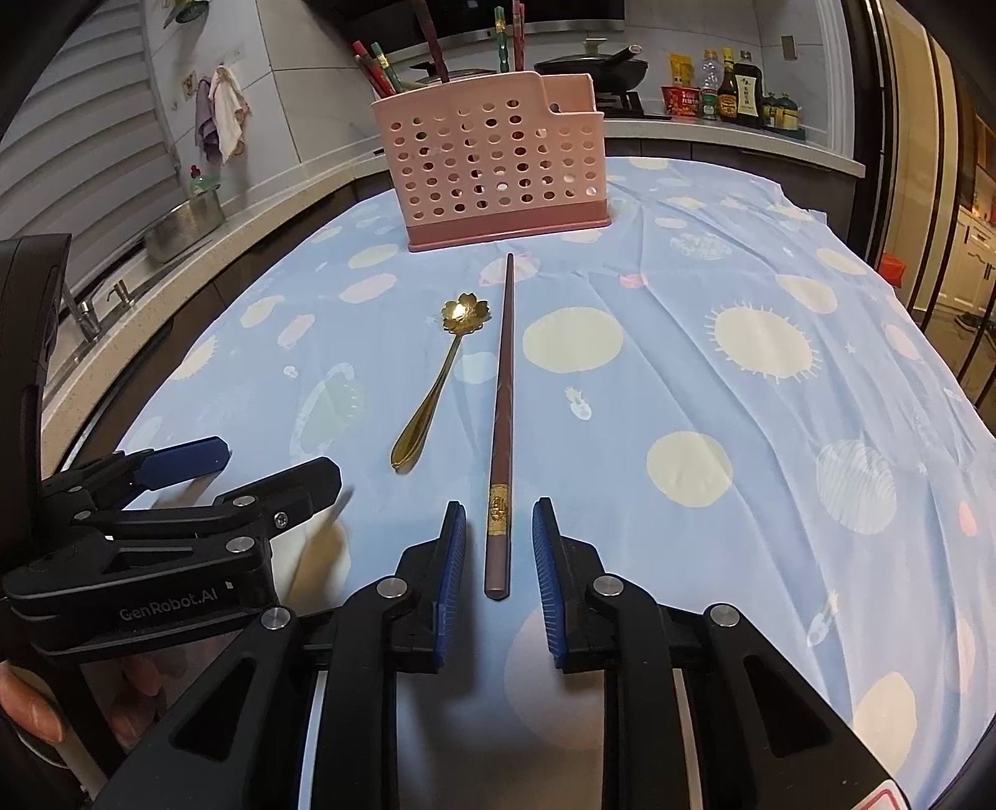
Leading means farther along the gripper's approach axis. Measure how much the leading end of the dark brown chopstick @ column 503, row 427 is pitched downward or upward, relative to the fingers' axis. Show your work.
Ends: upper column 510, row 253; lower column 495, row 600
Axis, lower to upper (right, down, forward): (0.04, -0.70, 0.72)
Fingers: (0.00, -0.22, 0.98)
Result: Up by 32°

